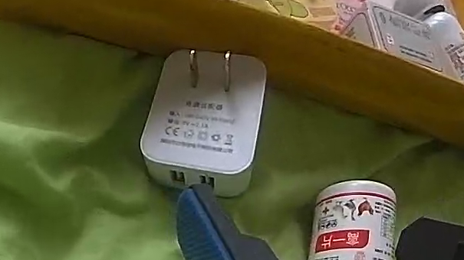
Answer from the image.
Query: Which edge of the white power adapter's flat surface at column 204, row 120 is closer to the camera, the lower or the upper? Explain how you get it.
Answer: Normal (right, down, forward): [0.05, -0.49, -0.87]
Result: lower
